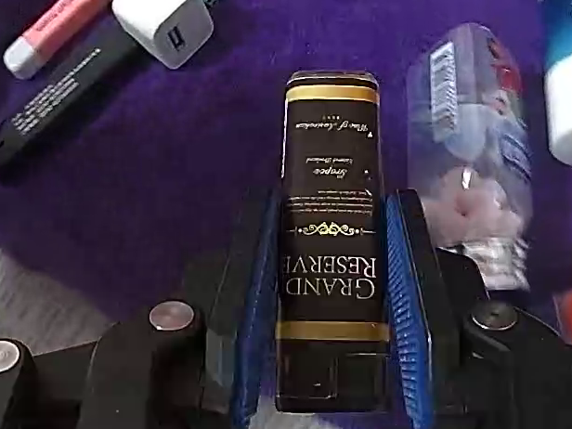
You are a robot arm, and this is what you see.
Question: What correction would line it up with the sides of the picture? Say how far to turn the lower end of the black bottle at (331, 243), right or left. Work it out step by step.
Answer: Ends: lower (331, 413); upper (331, 72)
Result: 0 deg

